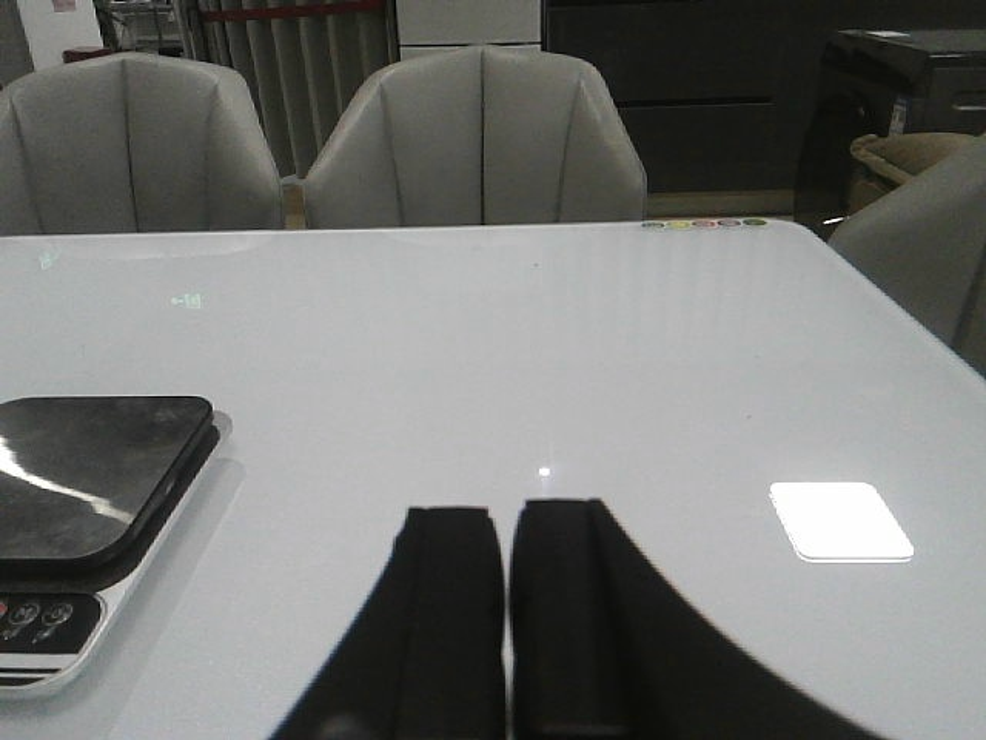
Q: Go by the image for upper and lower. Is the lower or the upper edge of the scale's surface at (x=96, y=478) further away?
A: upper
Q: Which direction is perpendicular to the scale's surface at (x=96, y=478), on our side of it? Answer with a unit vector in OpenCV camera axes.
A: (-0.03, -0.88, -0.48)
